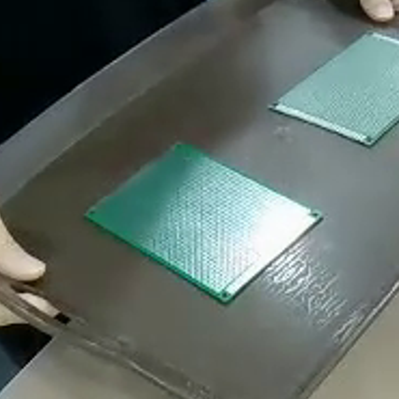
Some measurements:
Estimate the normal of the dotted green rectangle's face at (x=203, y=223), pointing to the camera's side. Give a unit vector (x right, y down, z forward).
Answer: x=-0.17, y=-0.74, z=-0.65
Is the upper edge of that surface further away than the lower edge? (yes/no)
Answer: yes
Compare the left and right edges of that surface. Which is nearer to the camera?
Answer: the right edge
